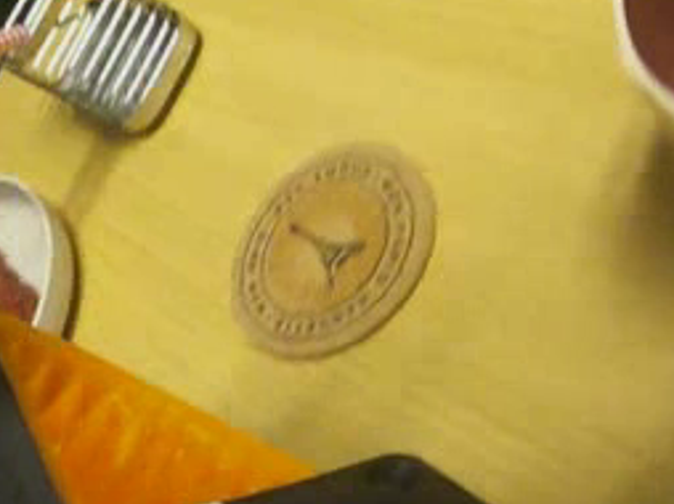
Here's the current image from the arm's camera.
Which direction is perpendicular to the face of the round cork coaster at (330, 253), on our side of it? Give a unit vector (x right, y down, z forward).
[-0.52, -0.34, -0.78]
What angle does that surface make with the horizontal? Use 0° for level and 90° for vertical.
1°
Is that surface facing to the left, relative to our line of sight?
Yes
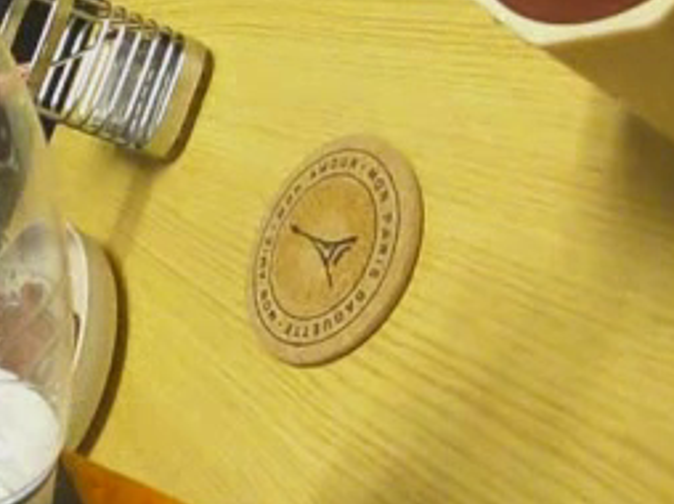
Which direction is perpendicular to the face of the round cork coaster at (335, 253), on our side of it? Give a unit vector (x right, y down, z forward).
[-0.68, -0.31, -0.66]
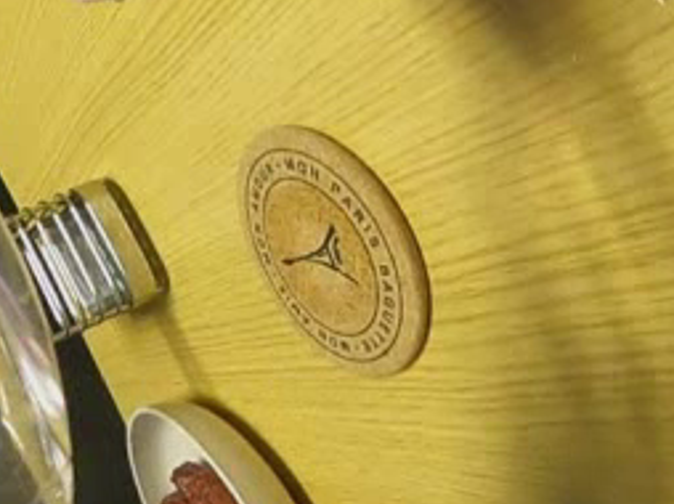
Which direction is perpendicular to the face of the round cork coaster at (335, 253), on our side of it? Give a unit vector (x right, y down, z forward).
[-0.77, 0.34, -0.54]
